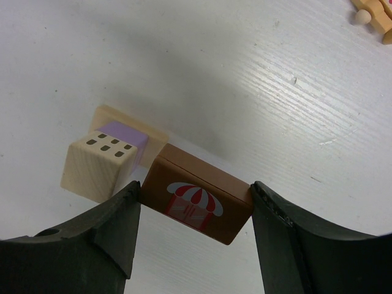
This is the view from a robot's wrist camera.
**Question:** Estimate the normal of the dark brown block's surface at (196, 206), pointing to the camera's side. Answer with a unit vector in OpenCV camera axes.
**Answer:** (-0.13, 0.29, -0.95)

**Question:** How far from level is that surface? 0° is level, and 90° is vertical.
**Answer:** 1 degree

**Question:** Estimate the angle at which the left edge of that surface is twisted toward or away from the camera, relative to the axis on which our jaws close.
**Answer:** Away by 7 degrees

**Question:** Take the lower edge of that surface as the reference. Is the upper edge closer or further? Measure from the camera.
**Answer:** Closer

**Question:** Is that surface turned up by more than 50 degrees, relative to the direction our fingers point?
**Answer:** No

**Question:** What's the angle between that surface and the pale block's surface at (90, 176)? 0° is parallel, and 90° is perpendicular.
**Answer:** 2 degrees

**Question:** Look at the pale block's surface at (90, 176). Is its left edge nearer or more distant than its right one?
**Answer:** More distant

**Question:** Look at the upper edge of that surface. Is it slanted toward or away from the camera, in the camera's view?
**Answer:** Toward

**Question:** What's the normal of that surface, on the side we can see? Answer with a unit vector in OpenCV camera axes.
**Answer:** (-0.11, 0.32, -0.94)

